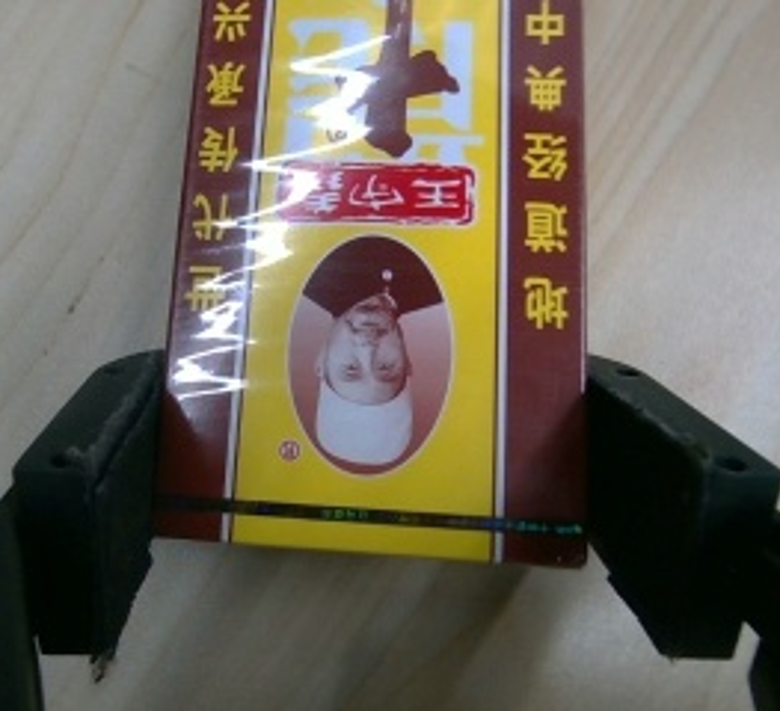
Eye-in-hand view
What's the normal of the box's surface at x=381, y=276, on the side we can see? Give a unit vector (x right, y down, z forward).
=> [0.00, -0.15, -0.99]
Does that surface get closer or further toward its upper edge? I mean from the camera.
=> Further.
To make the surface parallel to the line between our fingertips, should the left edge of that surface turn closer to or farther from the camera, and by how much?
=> Turn it 7° closer to the camera.
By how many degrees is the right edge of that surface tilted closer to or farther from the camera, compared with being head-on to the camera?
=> 1° closer to the camera.
